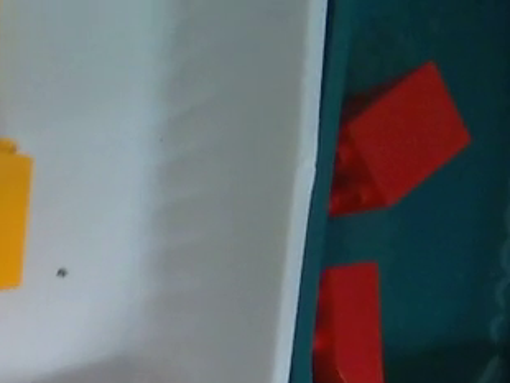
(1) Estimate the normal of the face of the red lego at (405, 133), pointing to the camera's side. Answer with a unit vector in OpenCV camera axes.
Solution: (0.53, -0.13, -0.84)
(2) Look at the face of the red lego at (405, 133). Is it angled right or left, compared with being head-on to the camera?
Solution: Right
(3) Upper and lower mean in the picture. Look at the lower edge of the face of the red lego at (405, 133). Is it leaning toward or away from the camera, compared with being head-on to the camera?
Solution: Toward
